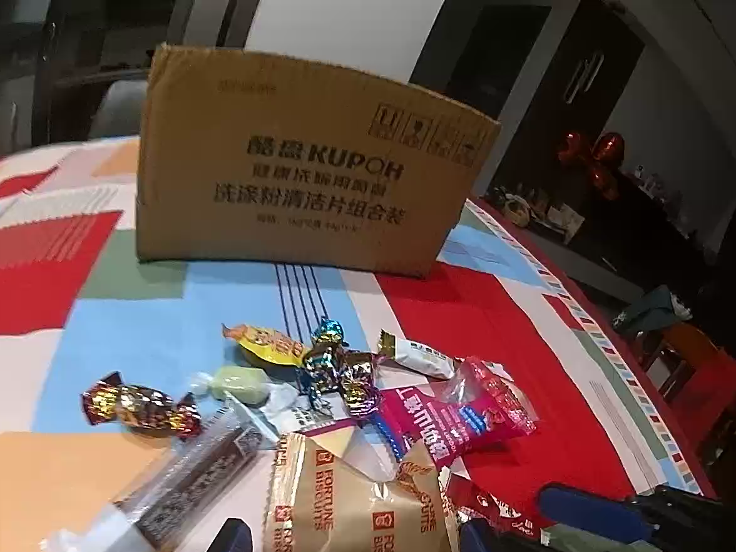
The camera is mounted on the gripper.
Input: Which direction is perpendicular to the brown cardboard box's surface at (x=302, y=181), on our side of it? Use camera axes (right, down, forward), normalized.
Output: (0.28, 0.58, -0.77)
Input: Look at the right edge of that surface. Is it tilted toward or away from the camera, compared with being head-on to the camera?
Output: away from the camera
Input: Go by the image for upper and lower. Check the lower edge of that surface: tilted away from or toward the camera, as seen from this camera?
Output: away from the camera
